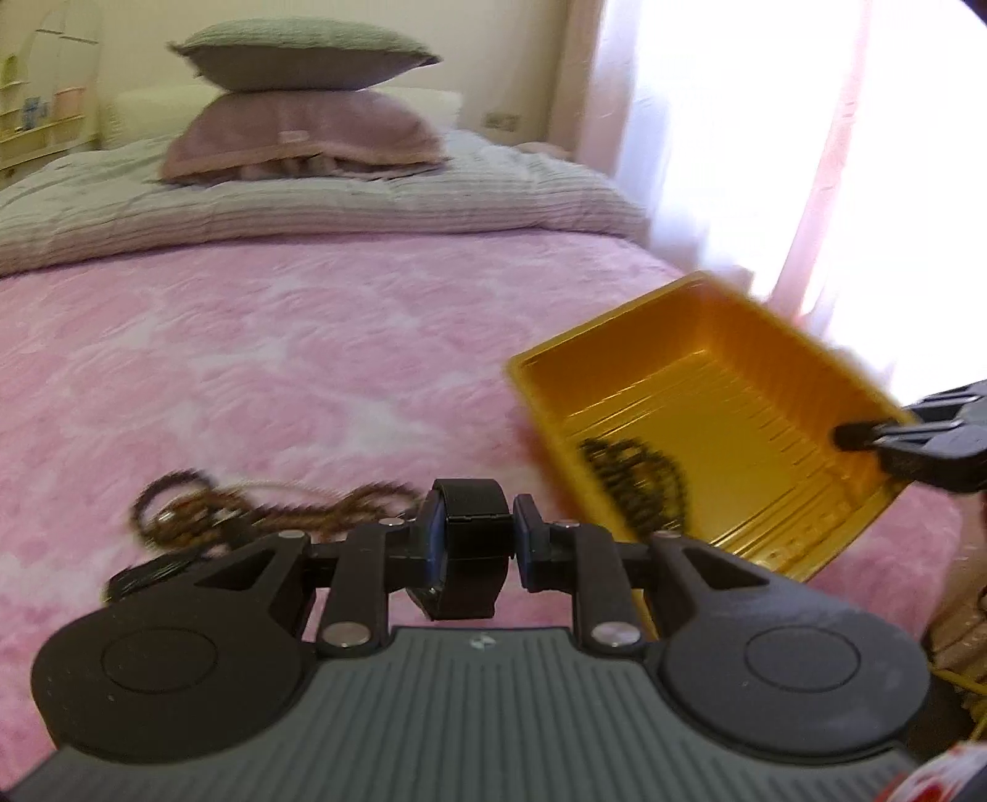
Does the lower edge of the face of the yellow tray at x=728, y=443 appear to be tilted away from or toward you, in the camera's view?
Toward.
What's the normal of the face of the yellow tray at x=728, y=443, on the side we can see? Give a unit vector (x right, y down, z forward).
[-0.31, -0.69, -0.66]
